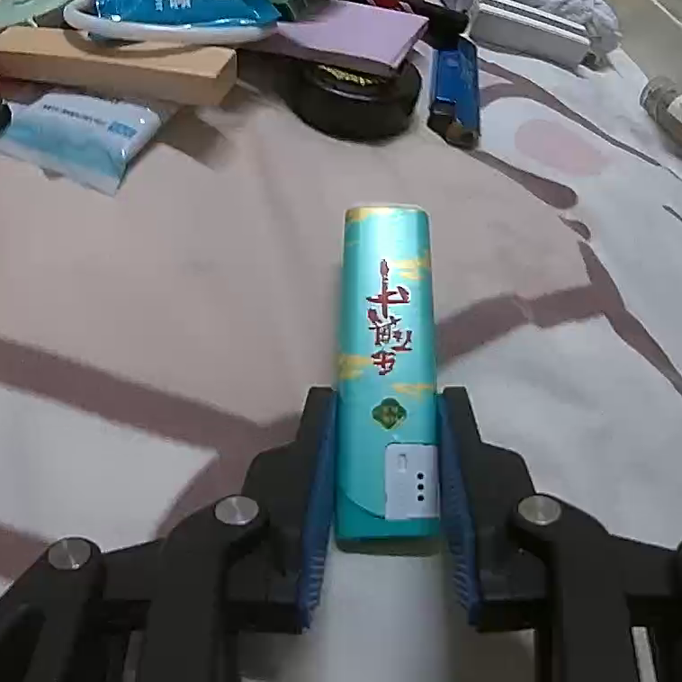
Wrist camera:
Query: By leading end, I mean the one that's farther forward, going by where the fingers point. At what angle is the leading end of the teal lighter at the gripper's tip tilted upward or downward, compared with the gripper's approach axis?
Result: 45 degrees upward
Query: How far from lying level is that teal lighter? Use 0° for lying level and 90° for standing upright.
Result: 11 degrees
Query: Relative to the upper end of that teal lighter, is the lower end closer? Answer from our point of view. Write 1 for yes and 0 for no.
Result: 1
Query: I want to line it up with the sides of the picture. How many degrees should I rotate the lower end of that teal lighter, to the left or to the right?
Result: turn it 1 degree to the left
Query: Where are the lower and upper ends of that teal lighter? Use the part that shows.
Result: 387,541 and 384,206
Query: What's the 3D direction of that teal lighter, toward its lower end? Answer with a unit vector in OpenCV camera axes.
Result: (-0.03, 0.93, -0.37)
